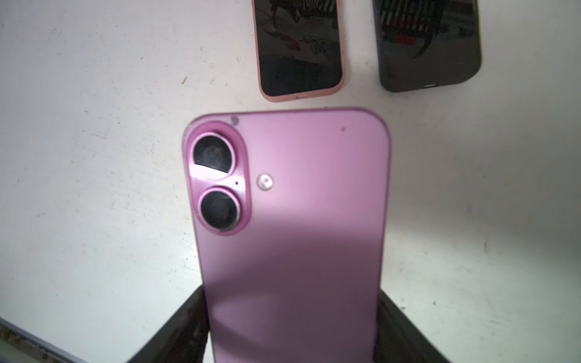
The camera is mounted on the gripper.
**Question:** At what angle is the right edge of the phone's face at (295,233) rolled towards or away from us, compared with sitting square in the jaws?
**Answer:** 5 degrees towards

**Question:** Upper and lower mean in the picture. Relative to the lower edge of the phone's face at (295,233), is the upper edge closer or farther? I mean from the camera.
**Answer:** closer

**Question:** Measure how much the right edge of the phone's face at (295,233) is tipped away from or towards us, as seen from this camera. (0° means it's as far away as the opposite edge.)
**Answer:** 3 degrees towards

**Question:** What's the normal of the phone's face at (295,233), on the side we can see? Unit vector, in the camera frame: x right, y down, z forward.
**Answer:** x=-0.07, y=0.21, z=-0.98

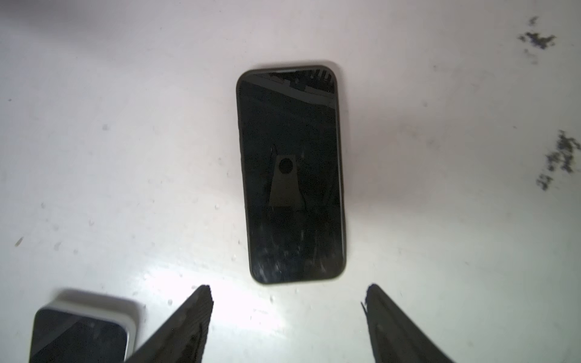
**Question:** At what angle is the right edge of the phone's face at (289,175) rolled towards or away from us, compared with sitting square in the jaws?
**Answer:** 0 degrees

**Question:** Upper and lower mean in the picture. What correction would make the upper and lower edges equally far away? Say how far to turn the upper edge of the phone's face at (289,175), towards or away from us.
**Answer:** turn it 2 degrees away from us

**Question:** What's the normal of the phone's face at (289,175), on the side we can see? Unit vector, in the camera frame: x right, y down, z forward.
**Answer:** x=0.02, y=0.07, z=-1.00

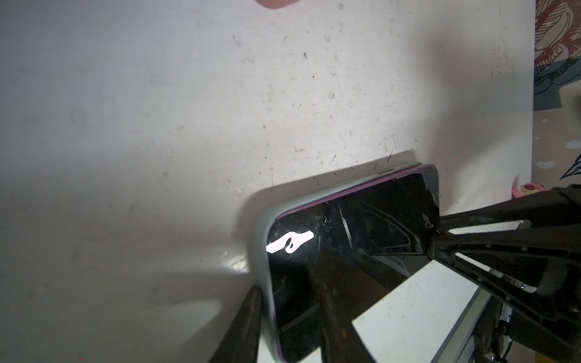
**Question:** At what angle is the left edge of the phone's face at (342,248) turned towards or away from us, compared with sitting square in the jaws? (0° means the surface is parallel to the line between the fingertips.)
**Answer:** 29 degrees towards

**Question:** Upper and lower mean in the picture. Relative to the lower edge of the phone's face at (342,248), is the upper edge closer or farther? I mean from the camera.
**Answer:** closer

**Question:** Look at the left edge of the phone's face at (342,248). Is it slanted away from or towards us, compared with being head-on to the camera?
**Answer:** towards

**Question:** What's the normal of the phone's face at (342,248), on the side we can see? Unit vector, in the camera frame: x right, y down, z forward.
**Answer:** x=0.51, y=0.11, z=-0.85

